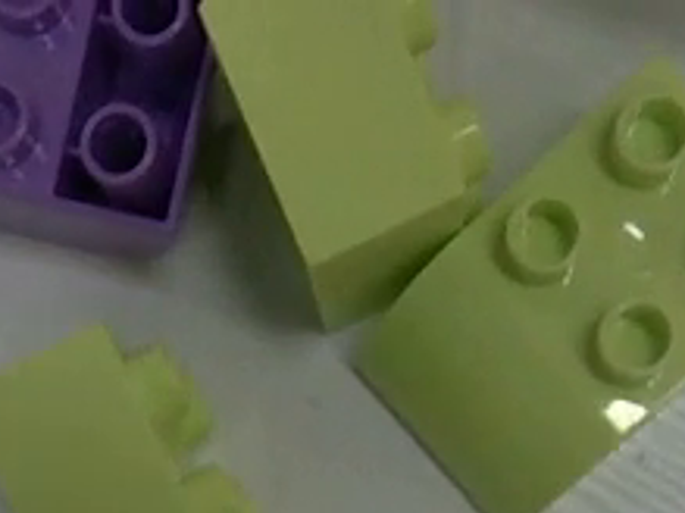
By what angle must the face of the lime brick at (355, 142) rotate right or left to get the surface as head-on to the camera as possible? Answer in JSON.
{"turn": "right", "degrees": 1}
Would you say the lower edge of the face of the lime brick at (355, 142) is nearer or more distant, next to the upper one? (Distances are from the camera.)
nearer
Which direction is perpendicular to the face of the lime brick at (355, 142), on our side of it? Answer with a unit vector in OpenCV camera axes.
[-0.03, -0.27, -0.96]
